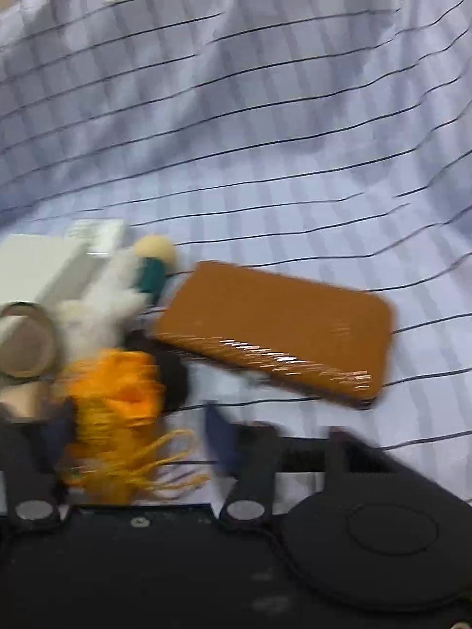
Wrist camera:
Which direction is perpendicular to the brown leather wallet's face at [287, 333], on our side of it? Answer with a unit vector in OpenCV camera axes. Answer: (-0.11, -0.62, -0.78)
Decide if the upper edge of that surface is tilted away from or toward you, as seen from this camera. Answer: Away from me
